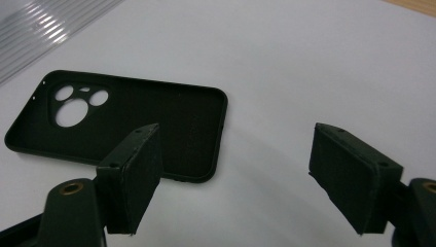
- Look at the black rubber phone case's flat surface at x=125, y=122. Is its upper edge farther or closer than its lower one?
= Farther
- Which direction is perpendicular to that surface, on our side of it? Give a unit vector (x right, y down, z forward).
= x=-0.05, y=-0.47, z=-0.88
